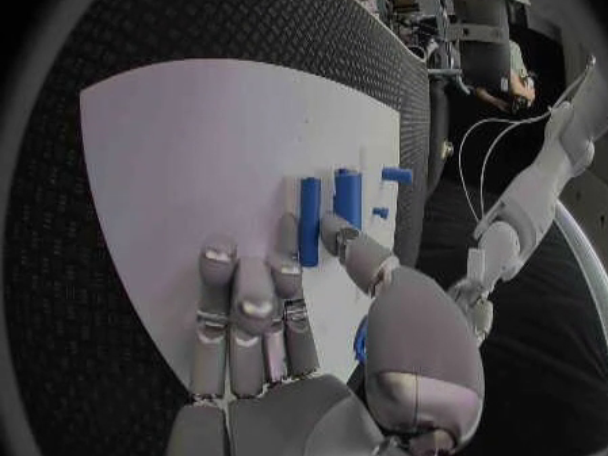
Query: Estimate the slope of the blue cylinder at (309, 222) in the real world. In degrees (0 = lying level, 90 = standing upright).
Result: 1°
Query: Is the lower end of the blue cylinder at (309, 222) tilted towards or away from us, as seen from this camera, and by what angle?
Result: Away by 9°
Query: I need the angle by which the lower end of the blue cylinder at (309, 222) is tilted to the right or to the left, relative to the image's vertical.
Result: Left by 1°
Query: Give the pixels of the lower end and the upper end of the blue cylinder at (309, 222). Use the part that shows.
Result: (308, 267) and (310, 177)
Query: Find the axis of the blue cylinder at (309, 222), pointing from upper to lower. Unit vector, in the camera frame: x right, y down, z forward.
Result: x=-0.02, y=0.98, z=0.18
